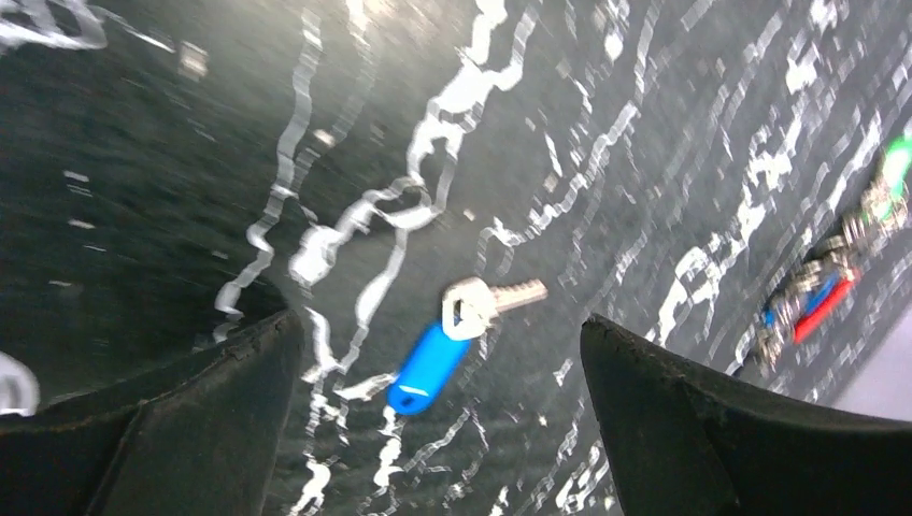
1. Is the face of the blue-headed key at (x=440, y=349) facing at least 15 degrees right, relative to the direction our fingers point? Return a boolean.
true
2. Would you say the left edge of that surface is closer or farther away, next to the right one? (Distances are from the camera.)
closer
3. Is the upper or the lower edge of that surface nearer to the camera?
upper
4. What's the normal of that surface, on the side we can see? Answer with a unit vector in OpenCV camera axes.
[0.42, 0.43, -0.80]
